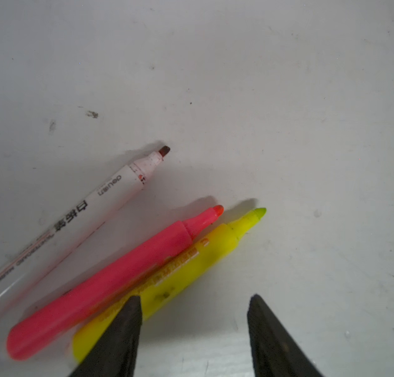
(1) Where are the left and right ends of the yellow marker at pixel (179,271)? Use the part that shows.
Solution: (67,349) and (266,210)
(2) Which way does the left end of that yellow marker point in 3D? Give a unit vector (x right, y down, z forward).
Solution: x=-0.85, y=0.49, z=-0.21
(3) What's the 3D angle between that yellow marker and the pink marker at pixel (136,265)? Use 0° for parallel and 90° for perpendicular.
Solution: 1 degree
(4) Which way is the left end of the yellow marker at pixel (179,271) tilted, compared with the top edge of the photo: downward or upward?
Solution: down
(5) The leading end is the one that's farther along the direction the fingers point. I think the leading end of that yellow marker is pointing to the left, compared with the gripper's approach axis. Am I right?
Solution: nope
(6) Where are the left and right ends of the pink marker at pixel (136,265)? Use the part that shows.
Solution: (7,353) and (222,207)
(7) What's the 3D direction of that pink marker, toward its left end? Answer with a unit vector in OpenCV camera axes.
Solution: x=-0.84, y=0.50, z=-0.22
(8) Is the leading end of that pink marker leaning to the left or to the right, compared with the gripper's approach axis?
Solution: right
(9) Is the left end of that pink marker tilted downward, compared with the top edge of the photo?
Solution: yep
